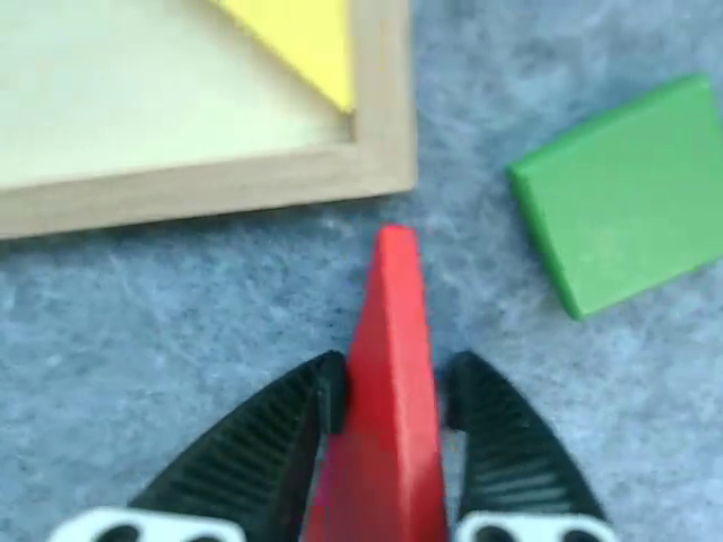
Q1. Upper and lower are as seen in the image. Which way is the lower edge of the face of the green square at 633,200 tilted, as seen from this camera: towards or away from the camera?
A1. Away from the camera.

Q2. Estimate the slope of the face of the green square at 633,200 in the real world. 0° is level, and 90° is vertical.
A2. 2 degrees.

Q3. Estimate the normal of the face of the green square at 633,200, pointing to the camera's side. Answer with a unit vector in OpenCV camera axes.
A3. (-0.06, 0.33, -0.94)

